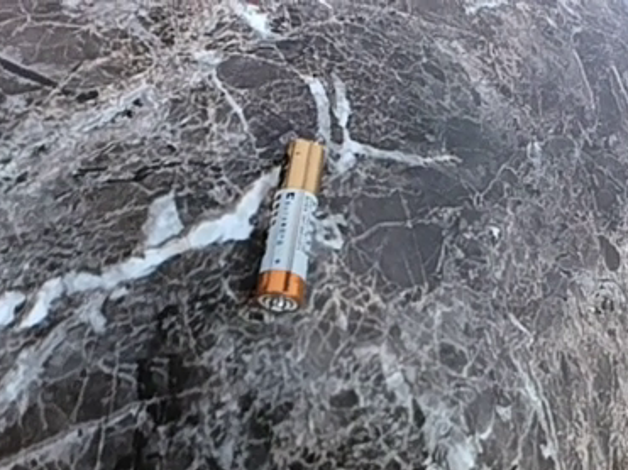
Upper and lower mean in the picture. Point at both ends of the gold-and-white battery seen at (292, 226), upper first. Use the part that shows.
(307, 140) and (277, 312)
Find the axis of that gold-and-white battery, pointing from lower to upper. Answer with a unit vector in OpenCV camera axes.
x=0.12, y=-0.84, z=0.53
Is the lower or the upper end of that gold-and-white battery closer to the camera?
The lower end
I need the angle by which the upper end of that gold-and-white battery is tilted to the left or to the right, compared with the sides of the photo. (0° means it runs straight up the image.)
10° to the right
